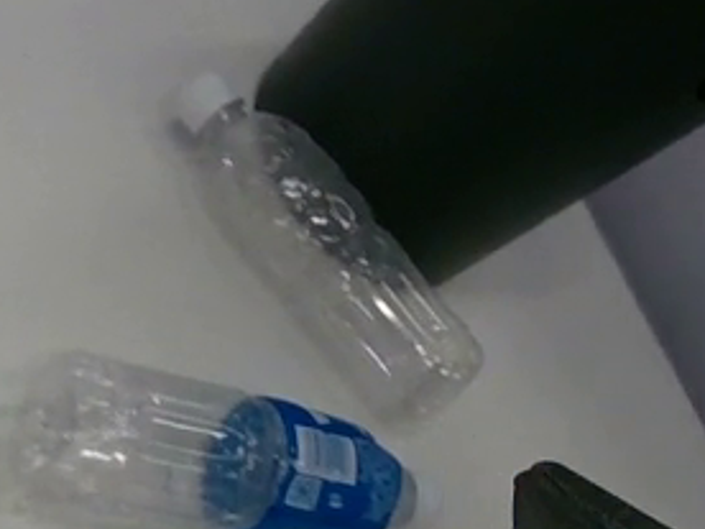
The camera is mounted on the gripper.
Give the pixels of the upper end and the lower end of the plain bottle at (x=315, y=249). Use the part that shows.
(x=184, y=90) and (x=444, y=405)
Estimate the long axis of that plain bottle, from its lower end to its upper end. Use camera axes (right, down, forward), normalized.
[-0.64, -0.77, 0.09]
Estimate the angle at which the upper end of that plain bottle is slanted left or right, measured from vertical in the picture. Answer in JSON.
{"direction": "left", "degrees": 40}
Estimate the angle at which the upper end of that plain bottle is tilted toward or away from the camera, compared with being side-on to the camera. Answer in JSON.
{"direction": "away", "degrees": 7}
